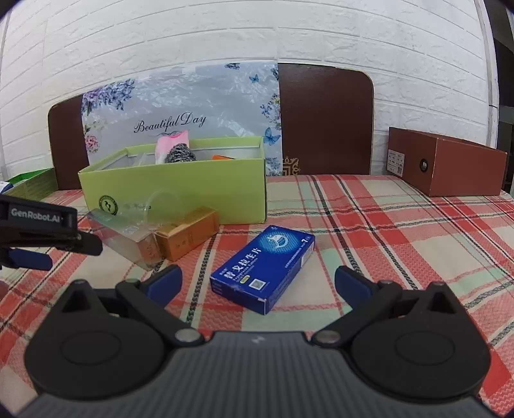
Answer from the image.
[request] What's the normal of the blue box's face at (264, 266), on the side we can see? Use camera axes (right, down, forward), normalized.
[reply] x=-0.02, y=-0.91, z=-0.42
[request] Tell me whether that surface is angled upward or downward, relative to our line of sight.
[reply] upward
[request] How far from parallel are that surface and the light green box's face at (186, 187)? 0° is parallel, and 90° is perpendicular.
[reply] 87°
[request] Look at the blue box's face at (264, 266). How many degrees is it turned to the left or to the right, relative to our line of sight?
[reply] to the left by 1°
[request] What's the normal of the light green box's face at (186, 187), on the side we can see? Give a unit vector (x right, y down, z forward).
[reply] x=-0.01, y=0.47, z=-0.88
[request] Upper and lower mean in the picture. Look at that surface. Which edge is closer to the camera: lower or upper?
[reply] the upper edge
